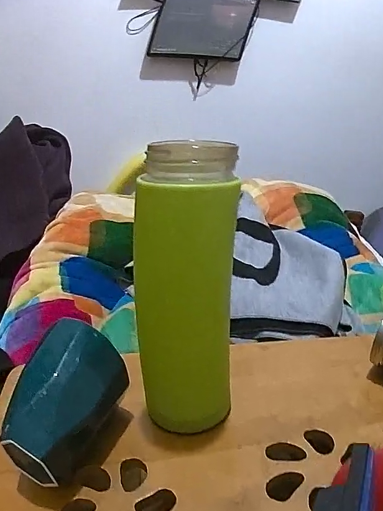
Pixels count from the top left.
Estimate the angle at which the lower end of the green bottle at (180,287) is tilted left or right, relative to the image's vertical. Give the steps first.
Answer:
Ends: lower (191,433); upper (191,141)
Result: 0 deg
